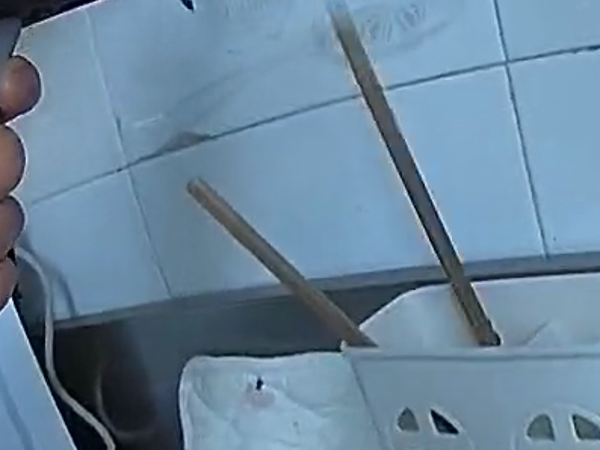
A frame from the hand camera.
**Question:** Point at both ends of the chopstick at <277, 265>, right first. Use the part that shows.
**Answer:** <368, 350> and <189, 180>

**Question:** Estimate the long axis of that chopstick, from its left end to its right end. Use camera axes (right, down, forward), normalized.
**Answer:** (0.72, 0.69, 0.11)

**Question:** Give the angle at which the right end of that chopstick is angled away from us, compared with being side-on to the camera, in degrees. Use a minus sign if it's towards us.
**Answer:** 7

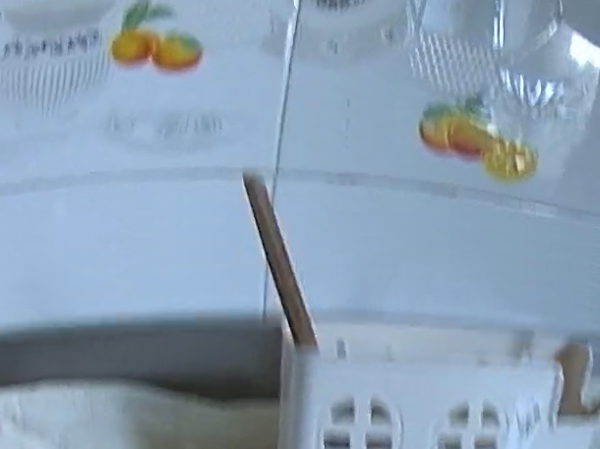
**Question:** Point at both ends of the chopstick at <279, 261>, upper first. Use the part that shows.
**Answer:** <249, 172> and <309, 351>

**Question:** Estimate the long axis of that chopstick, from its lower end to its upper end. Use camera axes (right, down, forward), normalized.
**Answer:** (-0.26, -0.88, -0.40)

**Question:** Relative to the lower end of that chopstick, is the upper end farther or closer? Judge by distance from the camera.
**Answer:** Closer.

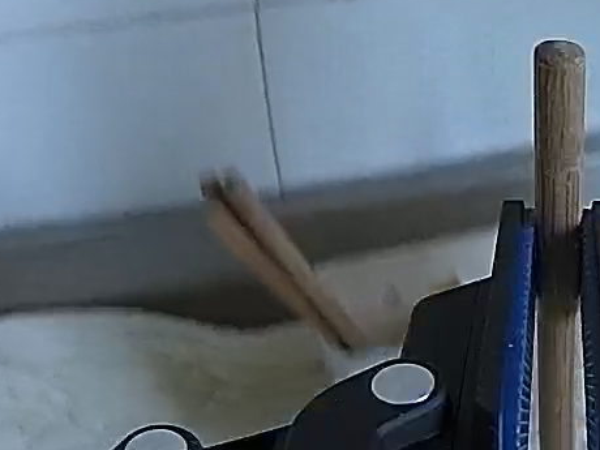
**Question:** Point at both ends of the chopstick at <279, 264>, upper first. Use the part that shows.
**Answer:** <204, 178> and <357, 346>

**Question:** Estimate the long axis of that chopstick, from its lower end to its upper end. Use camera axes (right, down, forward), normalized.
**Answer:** (-0.44, -0.54, -0.72)

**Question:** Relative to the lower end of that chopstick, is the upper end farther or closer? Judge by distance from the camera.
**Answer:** Closer.

